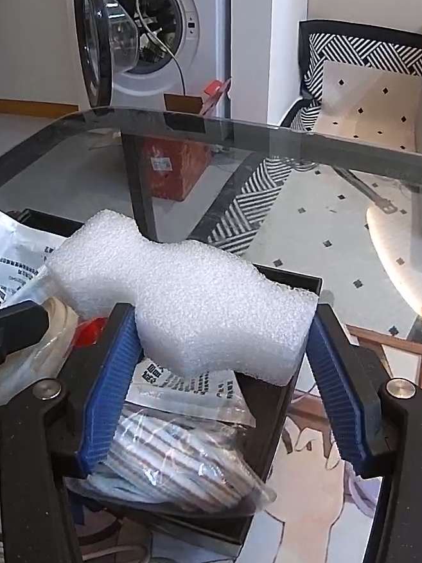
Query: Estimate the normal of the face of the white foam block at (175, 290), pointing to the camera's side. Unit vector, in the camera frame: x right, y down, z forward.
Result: (-0.12, -0.60, -0.79)
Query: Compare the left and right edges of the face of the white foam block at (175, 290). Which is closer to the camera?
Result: The right edge.
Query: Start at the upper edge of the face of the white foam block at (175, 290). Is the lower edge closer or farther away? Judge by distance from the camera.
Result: Closer.
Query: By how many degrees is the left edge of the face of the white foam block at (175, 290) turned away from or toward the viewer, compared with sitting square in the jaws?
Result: 6 deg away from the viewer.
